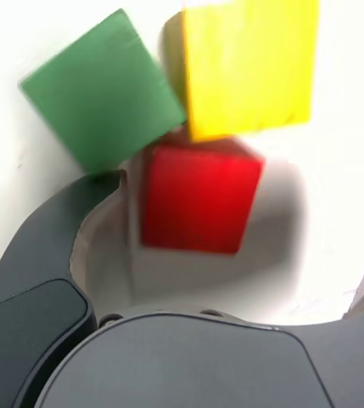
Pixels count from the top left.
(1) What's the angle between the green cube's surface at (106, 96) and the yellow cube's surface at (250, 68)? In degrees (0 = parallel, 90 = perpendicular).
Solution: 0 degrees
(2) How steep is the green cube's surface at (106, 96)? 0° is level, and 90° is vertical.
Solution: 2 degrees
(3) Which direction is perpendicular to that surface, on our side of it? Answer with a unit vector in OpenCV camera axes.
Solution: (0.18, 0.38, -0.91)
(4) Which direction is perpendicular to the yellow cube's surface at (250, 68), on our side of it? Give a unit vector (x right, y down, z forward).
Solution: (0.18, 0.38, -0.91)
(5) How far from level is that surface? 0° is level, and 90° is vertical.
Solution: 2 degrees
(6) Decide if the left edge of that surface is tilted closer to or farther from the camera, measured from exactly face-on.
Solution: closer to the camera
